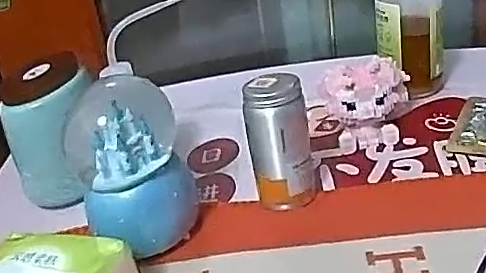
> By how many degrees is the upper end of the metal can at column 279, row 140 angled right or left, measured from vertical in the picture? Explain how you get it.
Ends: upper column 269, row 72; lower column 290, row 207
Result: Left by 9 deg
